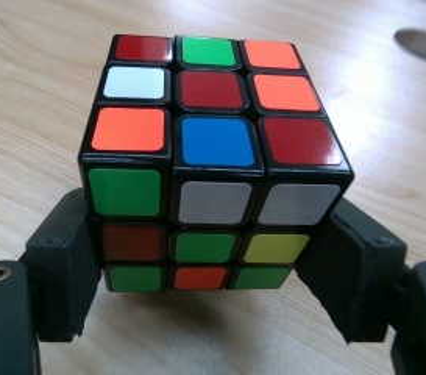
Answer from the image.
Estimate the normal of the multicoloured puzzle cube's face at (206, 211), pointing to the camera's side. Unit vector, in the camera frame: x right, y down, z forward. x=0.08, y=0.70, z=-0.71
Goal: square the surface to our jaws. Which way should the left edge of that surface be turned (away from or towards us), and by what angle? 0°
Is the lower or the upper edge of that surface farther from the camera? The lower edge
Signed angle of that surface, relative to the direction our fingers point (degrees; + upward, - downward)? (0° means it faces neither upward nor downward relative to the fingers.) -27
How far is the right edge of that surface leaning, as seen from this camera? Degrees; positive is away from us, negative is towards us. 6
